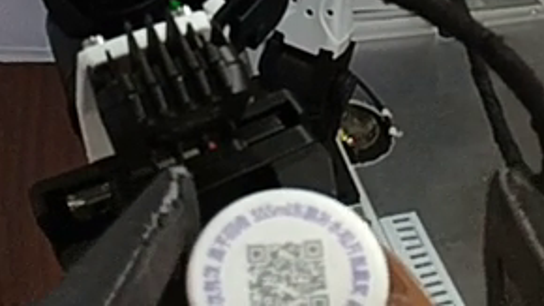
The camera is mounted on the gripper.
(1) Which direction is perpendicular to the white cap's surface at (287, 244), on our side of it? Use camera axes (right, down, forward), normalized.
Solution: [-0.14, -0.41, -0.90]
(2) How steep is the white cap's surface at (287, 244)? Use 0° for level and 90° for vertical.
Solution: 21°.
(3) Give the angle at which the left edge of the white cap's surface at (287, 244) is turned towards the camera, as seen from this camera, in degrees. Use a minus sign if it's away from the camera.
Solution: -7
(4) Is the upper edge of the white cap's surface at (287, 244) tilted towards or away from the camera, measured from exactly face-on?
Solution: Away.
